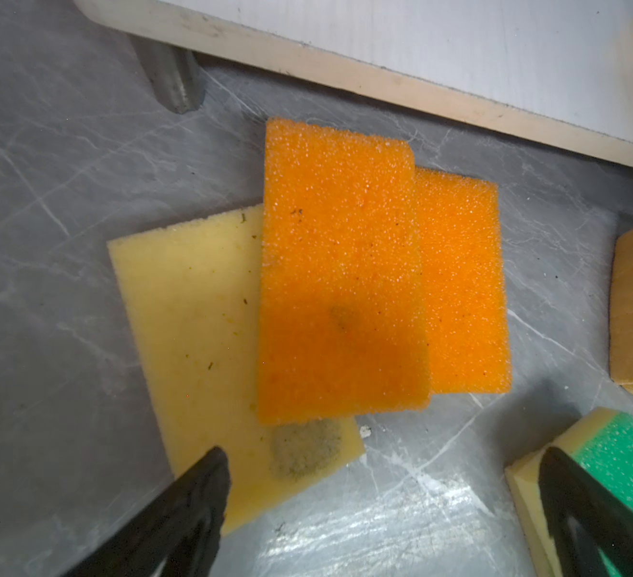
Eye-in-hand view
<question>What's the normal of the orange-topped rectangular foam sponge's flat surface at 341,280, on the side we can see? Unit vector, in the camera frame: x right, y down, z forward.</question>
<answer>[0.12, -0.20, -0.97]</answer>
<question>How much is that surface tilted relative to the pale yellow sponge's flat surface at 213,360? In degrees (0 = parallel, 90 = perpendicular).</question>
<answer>1°.</answer>
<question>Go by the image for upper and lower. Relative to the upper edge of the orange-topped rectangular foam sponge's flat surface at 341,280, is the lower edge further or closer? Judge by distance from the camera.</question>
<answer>Closer.</answer>
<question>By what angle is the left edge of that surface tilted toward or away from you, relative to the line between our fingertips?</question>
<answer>Toward by 18°.</answer>
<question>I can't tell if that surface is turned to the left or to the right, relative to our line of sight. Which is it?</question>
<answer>Right.</answer>
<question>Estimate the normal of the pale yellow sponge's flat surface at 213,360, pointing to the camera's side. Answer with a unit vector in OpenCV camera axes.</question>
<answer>[0.11, -0.19, -0.98]</answer>
